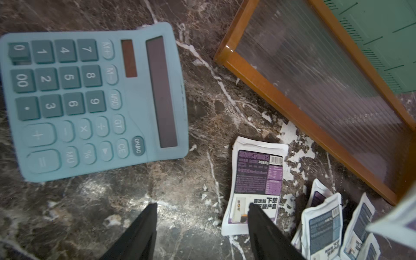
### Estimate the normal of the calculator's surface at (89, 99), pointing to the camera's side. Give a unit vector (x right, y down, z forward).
[0.25, 0.02, -0.97]

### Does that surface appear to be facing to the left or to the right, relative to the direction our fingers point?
Right.

